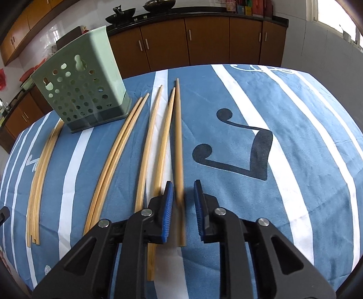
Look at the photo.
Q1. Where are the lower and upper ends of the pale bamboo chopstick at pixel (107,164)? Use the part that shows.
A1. (85,235) and (141,97)

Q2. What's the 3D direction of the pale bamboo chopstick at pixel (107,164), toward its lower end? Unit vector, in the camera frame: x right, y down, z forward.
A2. (-0.15, 0.82, -0.55)

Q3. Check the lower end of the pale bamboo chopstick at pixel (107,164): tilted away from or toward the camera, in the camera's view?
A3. Toward the camera

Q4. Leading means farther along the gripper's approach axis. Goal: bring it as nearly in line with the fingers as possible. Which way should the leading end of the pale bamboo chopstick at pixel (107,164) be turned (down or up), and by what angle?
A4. Turn it down by 41°

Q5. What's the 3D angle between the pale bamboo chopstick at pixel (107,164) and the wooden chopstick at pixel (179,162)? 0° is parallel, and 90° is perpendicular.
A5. 11°

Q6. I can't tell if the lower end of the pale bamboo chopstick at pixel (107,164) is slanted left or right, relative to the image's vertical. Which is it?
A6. Left

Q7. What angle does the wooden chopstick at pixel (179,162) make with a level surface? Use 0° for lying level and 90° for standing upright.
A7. 0°

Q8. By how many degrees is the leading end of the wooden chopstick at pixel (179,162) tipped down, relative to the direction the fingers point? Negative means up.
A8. -40

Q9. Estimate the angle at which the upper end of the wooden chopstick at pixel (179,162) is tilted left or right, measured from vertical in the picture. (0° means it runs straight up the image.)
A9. Left by 2°

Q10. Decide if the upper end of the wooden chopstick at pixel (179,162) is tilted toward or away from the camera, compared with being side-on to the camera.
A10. Away from the camera

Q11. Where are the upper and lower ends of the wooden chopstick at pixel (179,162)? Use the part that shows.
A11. (177,78) and (182,246)

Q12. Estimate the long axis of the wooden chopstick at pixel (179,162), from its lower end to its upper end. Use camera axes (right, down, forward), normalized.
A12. (-0.03, -0.81, 0.58)

